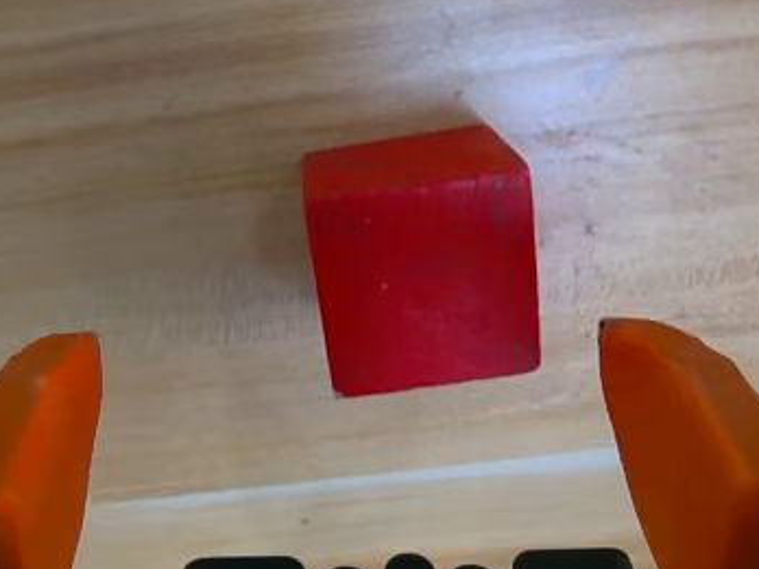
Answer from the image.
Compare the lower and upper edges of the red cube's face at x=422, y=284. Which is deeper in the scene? the lower edge
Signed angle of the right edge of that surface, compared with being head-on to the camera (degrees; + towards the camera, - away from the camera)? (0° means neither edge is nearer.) -8
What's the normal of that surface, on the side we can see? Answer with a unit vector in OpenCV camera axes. (0.08, 0.35, -0.93)
